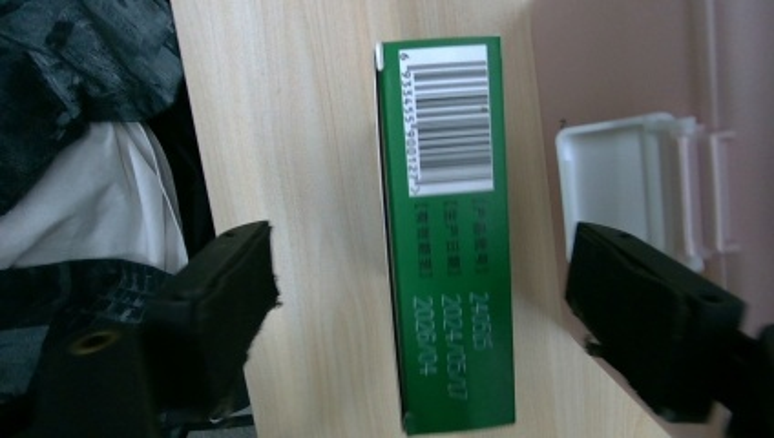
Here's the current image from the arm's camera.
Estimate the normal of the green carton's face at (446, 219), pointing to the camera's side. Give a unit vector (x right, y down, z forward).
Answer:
(0.02, 0.09, -1.00)
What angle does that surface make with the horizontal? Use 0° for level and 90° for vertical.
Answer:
3 degrees
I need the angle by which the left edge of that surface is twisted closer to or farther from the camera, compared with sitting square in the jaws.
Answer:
1 degree closer
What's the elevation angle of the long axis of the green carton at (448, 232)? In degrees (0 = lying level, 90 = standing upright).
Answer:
2 degrees
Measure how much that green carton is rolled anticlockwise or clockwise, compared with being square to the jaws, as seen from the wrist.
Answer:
3 degrees anticlockwise
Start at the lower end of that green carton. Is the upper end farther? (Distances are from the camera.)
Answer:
No
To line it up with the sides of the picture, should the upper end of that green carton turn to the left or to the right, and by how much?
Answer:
Turn it 2 degrees right
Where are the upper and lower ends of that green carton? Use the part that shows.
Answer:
(440, 36) and (455, 434)
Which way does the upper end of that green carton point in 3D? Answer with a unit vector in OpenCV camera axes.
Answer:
(-0.05, -0.99, -0.09)
